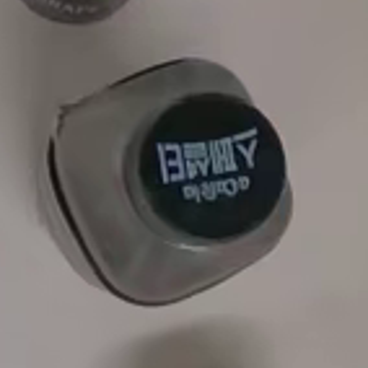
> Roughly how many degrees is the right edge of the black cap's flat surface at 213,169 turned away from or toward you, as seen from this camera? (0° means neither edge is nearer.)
14 degrees away from me
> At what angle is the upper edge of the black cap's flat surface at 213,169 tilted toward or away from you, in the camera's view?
5 degrees away from me
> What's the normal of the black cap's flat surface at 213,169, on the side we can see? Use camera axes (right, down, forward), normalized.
(0.22, -0.06, -0.97)
